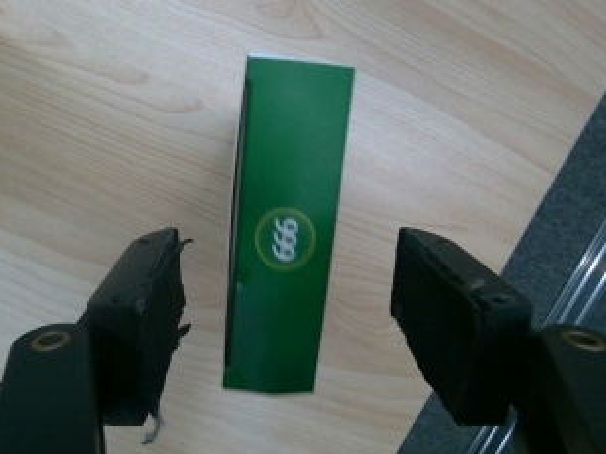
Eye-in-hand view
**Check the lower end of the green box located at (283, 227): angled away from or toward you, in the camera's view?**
away

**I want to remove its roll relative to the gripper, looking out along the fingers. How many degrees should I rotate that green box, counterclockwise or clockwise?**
turn it CCW by 5 degrees

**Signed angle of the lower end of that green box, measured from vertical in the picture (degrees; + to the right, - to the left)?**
-6

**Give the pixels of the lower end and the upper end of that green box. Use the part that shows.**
(265, 392) and (302, 60)

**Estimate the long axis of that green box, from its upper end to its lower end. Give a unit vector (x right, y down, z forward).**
(-0.12, 0.98, 0.17)

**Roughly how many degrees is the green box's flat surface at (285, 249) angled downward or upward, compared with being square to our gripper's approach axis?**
up by 6 degrees

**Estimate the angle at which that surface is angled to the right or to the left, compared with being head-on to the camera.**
right by 7 degrees

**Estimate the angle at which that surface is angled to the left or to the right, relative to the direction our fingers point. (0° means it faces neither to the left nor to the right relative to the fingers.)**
right by 2 degrees

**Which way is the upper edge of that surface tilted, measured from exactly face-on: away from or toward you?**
toward

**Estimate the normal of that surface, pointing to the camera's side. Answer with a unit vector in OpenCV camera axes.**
(0.15, 0.18, -0.97)

